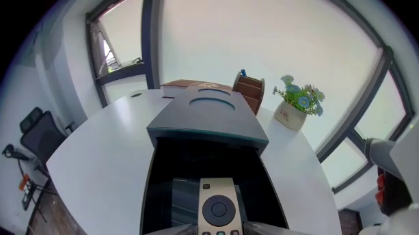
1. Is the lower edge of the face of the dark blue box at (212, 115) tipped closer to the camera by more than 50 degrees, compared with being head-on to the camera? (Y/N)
Y
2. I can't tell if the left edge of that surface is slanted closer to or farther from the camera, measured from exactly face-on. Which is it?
Closer to the camera
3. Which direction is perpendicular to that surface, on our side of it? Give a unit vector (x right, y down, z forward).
(0.11, -0.90, -0.42)
